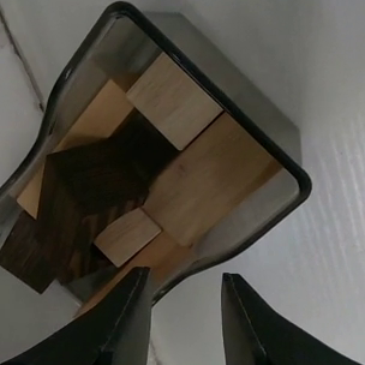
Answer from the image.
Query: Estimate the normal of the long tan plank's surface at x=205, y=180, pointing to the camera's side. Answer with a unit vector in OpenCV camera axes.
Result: x=-0.19, y=0.30, z=-0.93
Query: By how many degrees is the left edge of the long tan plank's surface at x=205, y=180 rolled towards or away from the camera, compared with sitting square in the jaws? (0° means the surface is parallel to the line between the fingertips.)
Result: 11 deg away
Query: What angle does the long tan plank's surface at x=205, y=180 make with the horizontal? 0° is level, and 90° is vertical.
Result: 8 deg
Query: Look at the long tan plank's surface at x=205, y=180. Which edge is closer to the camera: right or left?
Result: right
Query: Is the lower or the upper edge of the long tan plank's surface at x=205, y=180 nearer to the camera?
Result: upper
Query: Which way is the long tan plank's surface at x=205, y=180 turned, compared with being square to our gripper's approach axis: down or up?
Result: up
